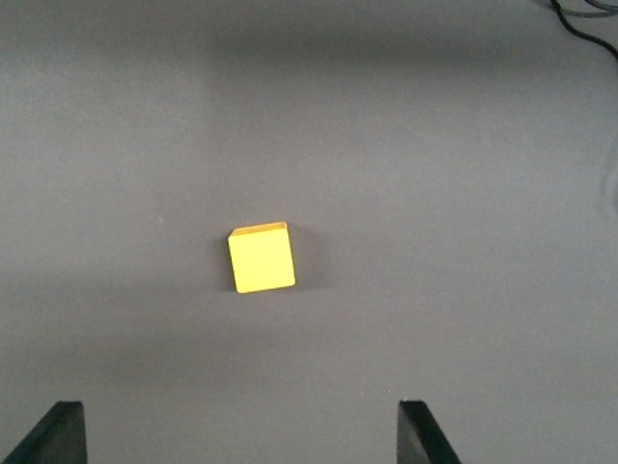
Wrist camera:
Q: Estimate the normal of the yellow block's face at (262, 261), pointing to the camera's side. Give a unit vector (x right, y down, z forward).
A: (0.07, 0.14, -0.99)
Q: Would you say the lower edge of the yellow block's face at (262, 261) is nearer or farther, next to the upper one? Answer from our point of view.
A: farther
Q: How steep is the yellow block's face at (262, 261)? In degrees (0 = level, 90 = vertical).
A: 1°
